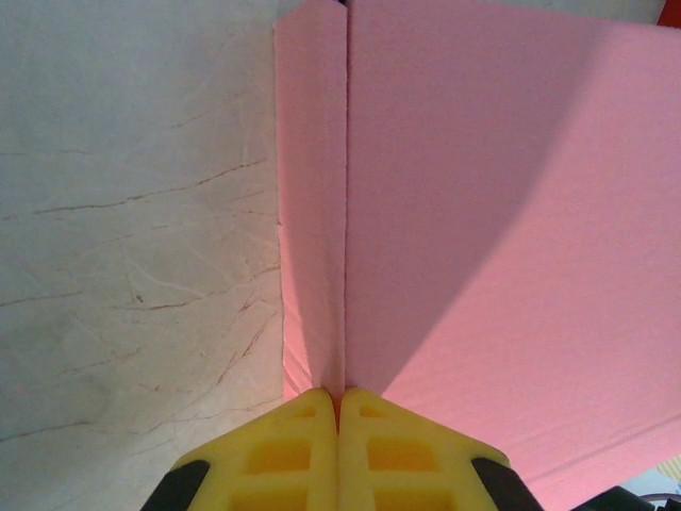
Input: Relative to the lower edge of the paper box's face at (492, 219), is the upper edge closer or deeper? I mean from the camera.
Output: Closer
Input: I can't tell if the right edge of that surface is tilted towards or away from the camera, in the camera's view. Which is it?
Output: Away from the camera
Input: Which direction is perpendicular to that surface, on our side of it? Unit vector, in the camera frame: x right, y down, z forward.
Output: (0.45, 0.32, -0.83)
